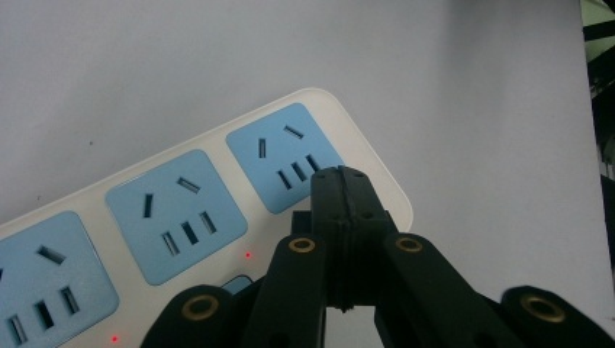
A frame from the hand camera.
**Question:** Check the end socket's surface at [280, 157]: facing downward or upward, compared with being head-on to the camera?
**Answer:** Up.

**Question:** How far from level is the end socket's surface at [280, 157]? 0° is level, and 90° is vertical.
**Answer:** 0°.

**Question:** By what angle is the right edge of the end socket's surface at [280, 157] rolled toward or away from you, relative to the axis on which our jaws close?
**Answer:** 11° away.

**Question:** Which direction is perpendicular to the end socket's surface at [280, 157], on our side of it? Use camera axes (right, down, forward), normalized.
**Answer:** x=0.19, y=-0.33, z=-0.92

